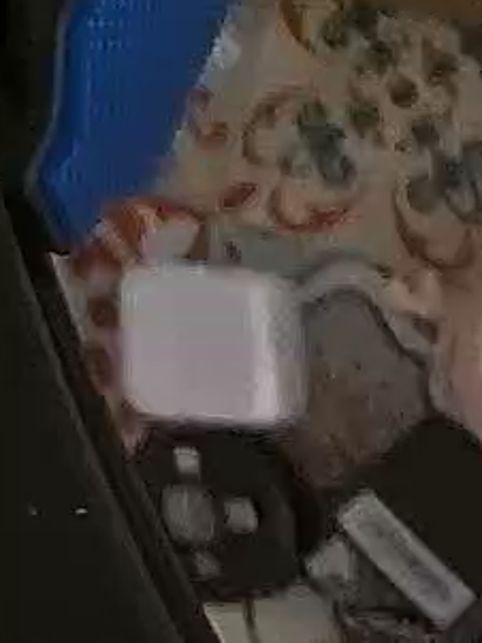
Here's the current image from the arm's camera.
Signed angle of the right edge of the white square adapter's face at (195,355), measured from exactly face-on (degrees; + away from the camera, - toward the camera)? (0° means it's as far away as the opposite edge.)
-26
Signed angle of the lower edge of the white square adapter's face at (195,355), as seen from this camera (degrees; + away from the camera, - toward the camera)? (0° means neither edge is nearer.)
0
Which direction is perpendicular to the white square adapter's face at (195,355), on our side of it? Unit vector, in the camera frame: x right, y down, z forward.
(-0.40, -0.02, -0.91)
